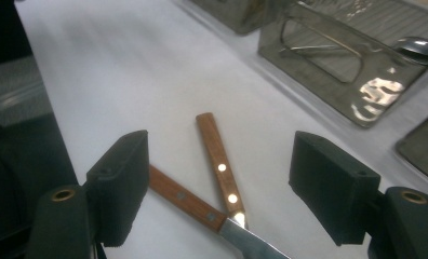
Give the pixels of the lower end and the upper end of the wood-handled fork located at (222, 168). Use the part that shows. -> (242, 229) and (203, 113)
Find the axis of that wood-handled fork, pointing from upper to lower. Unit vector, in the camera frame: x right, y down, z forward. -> (0.27, 0.76, -0.59)
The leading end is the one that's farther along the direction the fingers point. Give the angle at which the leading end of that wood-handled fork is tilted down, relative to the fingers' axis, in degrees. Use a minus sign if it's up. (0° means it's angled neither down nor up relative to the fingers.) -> -34
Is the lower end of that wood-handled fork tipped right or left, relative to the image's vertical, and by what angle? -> 19 degrees right
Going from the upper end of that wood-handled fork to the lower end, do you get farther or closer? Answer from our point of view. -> closer
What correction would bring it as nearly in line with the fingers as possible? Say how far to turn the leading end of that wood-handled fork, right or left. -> turn it 16 degrees right
